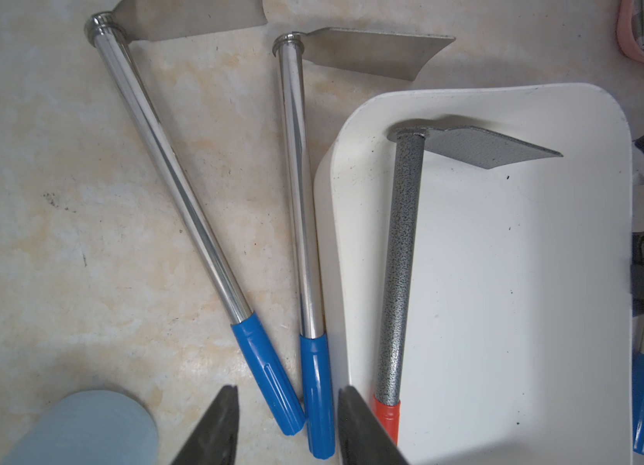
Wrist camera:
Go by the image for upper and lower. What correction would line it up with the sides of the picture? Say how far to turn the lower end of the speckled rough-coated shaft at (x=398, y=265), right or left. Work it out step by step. Ends: lower (x=385, y=404); upper (x=410, y=130)
Result: Turn it right by 5 degrees
